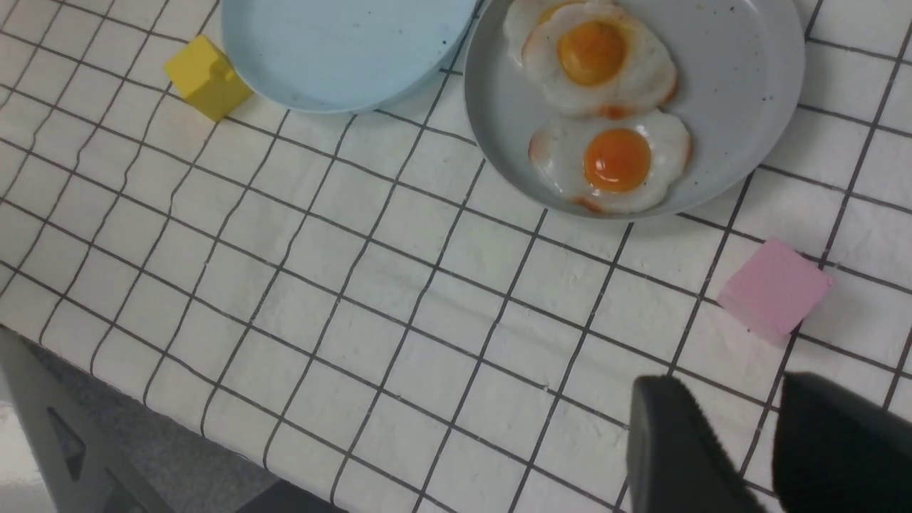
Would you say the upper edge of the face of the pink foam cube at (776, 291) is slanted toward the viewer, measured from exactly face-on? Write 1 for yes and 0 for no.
0
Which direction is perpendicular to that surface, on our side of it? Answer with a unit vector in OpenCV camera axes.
x=-0.28, y=-0.26, z=-0.92
